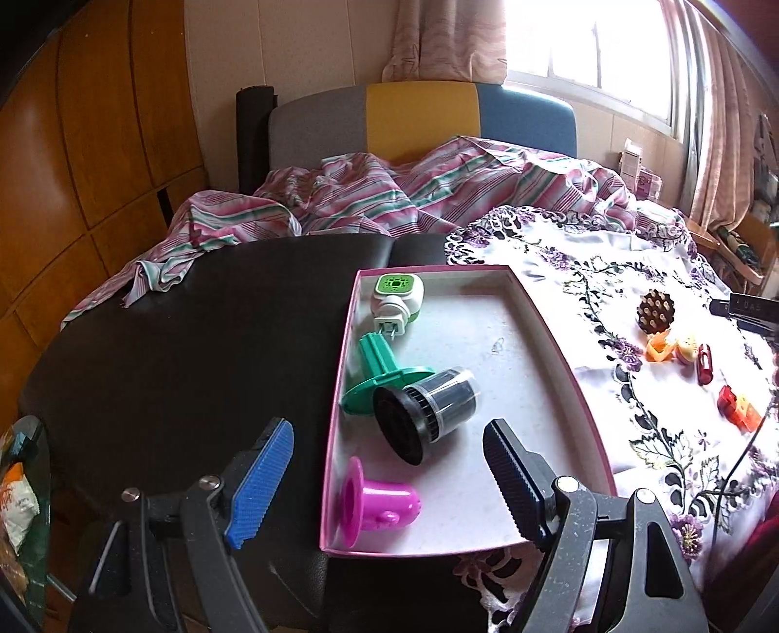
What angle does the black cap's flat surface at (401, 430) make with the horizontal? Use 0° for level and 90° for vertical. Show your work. Normal (right, down, forward): x=-0.79, y=0.23, z=-0.57
Up: x=-0.06, y=-0.78, z=-0.62
Result: 77°
